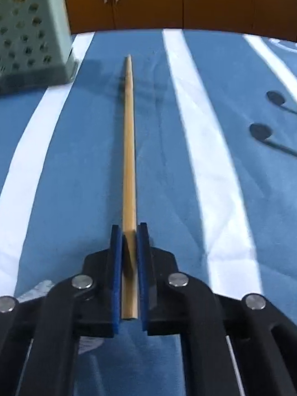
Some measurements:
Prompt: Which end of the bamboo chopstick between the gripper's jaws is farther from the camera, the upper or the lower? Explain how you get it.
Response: Ends: upper column 128, row 55; lower column 130, row 319
Axis, lower to upper (right, down, forward): [-0.05, -0.83, 0.56]
Result: the upper end

